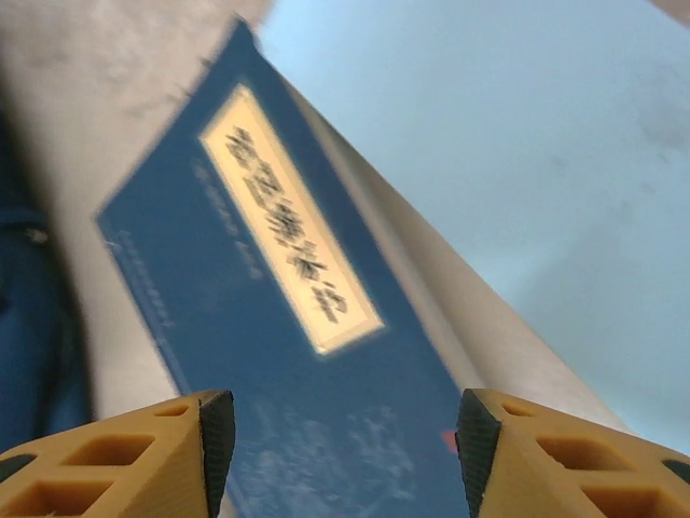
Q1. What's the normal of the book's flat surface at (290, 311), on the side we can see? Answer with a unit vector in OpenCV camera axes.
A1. [-0.50, 0.17, -0.85]

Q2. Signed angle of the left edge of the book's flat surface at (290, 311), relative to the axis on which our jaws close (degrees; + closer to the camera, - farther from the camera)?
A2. -30

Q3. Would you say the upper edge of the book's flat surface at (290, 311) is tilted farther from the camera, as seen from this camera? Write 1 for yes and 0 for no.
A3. 0

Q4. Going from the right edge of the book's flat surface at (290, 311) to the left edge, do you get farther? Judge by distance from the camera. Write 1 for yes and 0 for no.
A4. 1

